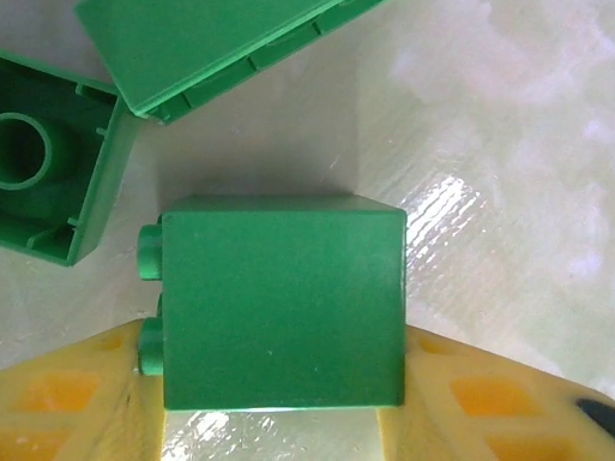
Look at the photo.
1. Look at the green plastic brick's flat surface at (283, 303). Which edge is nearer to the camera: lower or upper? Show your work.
Normal (right, down, forward): (0.13, 0.11, -0.99)
Result: upper
